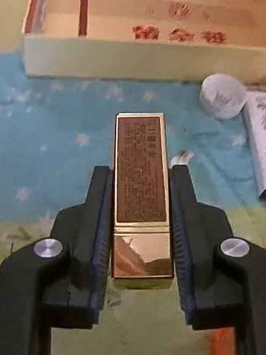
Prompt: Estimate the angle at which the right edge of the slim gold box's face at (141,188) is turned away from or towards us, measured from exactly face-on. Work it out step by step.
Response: Normal (right, down, forward): [-0.05, -0.43, -0.90]
Result: 2° towards us.

